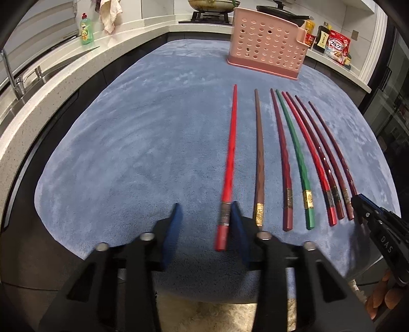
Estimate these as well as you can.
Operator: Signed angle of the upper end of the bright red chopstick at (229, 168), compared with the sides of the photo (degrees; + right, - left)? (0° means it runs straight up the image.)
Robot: 5
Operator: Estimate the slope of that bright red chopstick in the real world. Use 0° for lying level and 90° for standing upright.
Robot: 0 deg
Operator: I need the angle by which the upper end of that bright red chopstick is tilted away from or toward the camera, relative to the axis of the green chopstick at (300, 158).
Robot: 0 deg
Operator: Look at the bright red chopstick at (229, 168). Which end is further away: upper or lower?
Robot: upper
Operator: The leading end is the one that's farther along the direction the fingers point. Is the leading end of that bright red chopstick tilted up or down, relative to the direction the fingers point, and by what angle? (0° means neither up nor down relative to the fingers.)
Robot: up by 41 deg
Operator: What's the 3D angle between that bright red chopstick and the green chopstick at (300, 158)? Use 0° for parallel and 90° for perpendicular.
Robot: 1 deg
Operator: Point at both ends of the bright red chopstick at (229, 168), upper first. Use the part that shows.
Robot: (235, 84) and (219, 251)
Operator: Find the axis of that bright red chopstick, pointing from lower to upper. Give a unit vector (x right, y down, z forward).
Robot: x=0.17, y=-0.82, z=0.54
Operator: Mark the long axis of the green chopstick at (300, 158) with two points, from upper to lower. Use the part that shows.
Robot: (276, 89) and (311, 229)
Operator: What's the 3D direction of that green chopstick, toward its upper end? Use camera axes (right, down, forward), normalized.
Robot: x=0.14, y=-0.82, z=0.55
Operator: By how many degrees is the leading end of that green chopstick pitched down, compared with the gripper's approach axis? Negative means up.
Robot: -41
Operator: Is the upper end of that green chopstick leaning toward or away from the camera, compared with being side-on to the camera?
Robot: away
